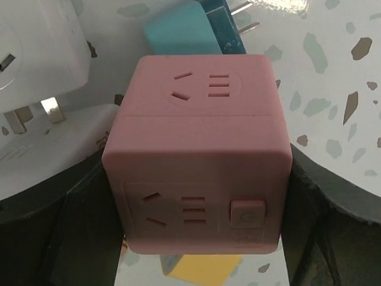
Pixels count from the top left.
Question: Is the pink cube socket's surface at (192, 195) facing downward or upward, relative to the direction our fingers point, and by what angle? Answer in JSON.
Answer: {"direction": "up", "degrees": 17}

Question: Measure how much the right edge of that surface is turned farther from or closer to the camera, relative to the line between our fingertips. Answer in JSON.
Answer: {"direction": "closer", "degrees": 2}

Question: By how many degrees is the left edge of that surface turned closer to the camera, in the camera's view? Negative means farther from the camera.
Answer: -7

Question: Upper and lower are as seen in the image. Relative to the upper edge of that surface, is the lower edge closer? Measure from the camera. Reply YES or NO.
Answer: NO

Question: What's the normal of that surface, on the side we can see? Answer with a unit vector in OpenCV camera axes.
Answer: [-0.09, 0.65, -0.76]

